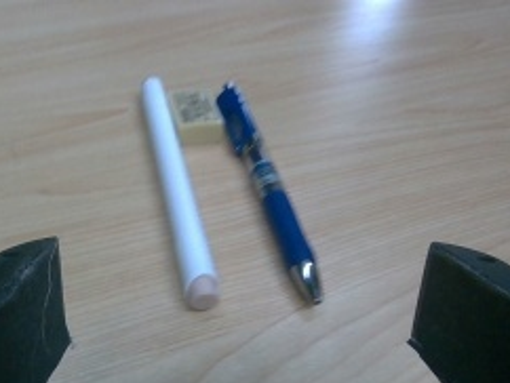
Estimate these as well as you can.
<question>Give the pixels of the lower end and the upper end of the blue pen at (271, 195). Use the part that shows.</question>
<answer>(319, 303) and (222, 86)</answer>
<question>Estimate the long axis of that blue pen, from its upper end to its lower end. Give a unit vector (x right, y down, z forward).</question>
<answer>[0.28, 0.66, -0.70]</answer>
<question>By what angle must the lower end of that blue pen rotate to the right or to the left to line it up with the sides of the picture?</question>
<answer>turn it to the left by 24 deg</answer>
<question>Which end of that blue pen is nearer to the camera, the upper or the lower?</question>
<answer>the lower end</answer>
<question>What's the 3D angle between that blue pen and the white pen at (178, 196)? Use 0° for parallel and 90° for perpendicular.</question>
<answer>0 deg</answer>
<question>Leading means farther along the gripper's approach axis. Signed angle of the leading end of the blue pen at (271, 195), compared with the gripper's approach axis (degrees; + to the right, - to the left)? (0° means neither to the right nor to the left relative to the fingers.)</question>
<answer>-13</answer>
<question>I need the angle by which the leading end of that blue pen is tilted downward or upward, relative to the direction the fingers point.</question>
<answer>upward by 32 deg</answer>
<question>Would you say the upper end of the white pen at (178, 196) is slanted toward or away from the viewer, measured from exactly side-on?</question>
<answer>away from the viewer</answer>
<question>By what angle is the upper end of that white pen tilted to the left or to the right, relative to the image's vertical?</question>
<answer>to the left by 14 deg</answer>
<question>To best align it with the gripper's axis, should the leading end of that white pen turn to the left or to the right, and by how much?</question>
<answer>turn it to the right by 13 deg</answer>
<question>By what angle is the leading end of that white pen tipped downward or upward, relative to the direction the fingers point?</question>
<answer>upward by 32 deg</answer>
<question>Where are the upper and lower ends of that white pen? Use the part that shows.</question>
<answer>(148, 77) and (207, 308)</answer>
